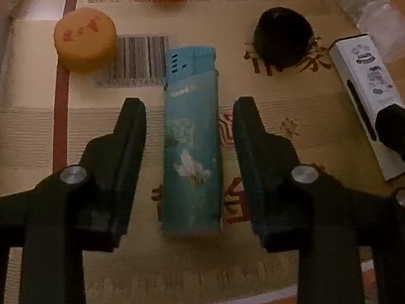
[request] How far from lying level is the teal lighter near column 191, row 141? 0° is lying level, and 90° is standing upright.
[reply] 4°
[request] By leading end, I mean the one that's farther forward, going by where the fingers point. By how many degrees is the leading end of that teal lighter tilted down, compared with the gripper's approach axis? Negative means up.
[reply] -37
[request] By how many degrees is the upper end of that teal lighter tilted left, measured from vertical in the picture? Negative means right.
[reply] 0
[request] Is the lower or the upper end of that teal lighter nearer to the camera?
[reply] lower
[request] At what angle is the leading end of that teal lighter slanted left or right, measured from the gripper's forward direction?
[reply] right by 1°
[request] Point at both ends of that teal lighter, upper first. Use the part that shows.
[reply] column 192, row 45 and column 190, row 236
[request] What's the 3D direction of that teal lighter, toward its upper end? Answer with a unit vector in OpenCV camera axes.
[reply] x=-0.01, y=-0.96, z=0.27
